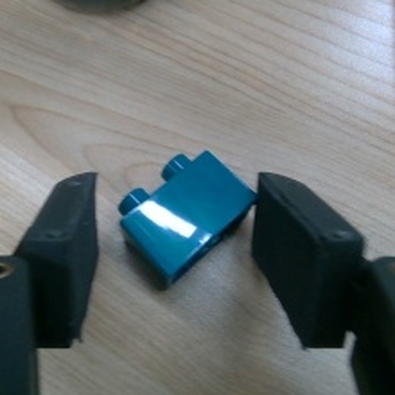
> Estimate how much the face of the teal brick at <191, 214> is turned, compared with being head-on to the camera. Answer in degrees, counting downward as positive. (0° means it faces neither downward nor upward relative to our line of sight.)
-22
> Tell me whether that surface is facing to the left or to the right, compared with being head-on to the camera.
to the right
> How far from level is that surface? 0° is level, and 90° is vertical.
5°
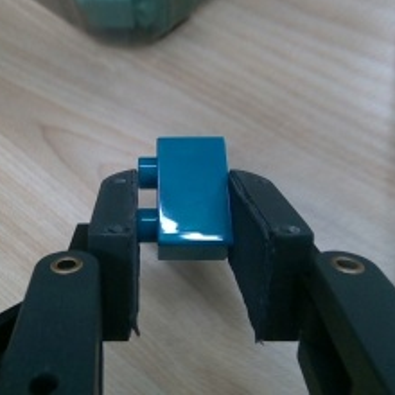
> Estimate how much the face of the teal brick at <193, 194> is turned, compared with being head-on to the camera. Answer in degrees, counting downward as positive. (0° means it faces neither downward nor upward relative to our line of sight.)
-31
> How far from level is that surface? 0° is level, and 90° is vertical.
9°
